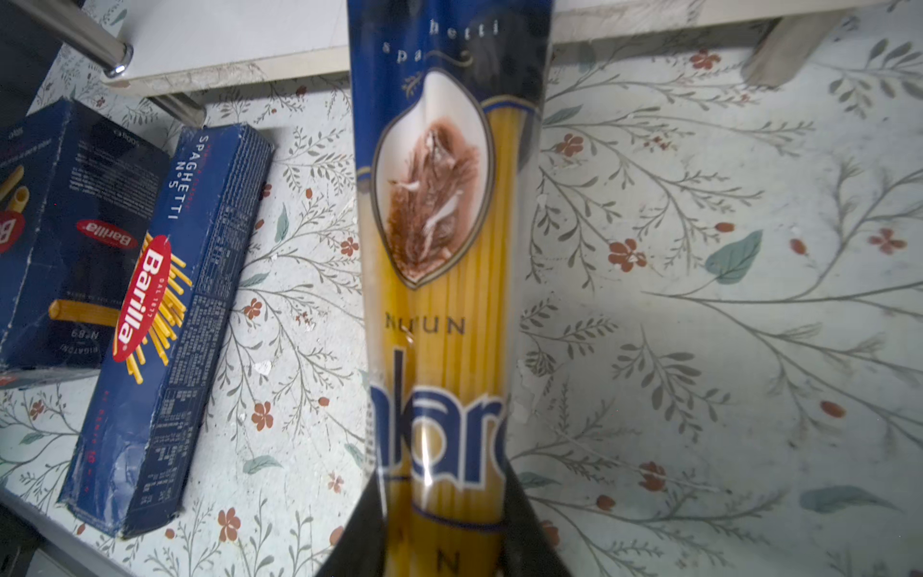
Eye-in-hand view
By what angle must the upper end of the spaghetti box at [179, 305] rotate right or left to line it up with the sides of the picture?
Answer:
Turn it 19 degrees left
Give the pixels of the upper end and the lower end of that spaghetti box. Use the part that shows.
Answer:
[240, 122] and [100, 540]
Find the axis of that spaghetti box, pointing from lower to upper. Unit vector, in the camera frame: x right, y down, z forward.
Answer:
x=0.14, y=-0.96, z=0.23
